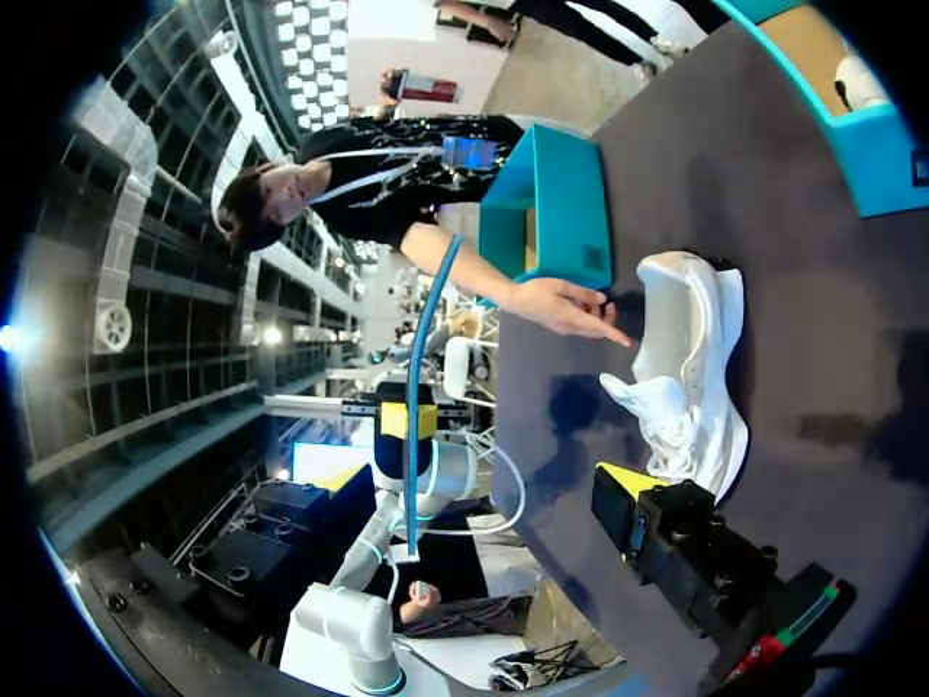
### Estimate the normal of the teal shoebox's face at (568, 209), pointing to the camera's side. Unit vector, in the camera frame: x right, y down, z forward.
[0.22, -0.03, -0.97]

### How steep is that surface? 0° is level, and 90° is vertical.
89°

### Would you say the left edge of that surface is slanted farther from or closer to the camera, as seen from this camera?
closer

